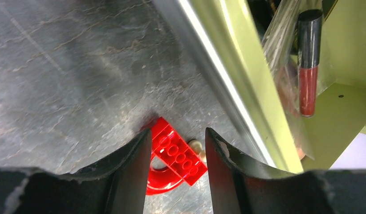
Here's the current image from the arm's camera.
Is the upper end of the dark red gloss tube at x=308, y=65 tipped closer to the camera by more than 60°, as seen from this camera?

nope

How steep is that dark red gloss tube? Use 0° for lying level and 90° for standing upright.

7°

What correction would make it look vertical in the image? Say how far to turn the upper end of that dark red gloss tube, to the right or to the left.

turn it to the left by 2°

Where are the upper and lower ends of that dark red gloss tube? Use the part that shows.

x=310, y=9 and x=307, y=117

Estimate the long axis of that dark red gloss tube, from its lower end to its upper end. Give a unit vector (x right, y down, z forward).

[-0.41, -0.62, -0.67]

